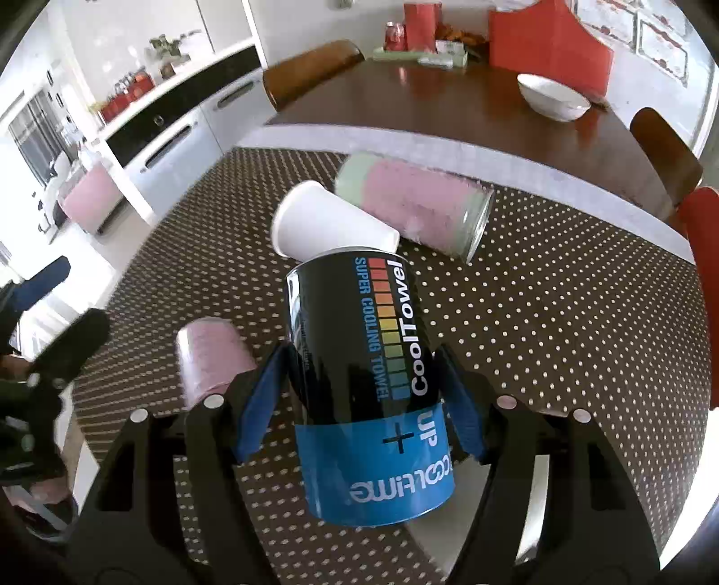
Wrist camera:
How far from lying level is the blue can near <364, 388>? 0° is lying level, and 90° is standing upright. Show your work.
Ends: upper <349, 248>; lower <380, 525>
Axis, lower to upper (right, down, forward): (-0.10, -0.93, 0.36)
Up: (-0.14, -0.49, -0.86)
Result: 9 degrees
